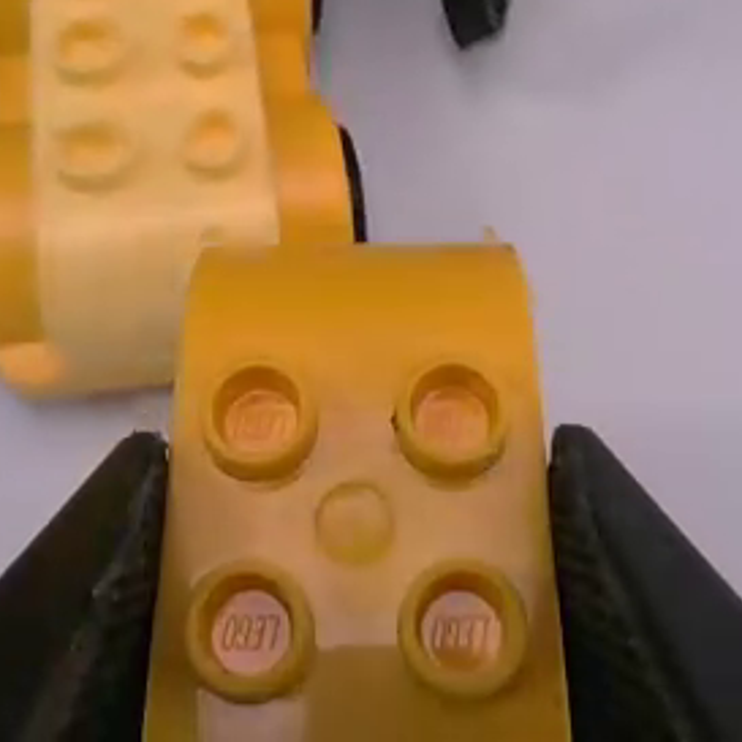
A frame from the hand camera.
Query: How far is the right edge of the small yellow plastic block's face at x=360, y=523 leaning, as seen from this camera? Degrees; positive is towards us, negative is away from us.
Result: -1
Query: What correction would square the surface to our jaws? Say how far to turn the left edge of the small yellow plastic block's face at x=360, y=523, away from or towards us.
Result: Turn it away from us by 2 deg
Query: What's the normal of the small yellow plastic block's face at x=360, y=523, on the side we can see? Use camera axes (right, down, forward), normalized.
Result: x=0.02, y=-0.26, z=-0.96
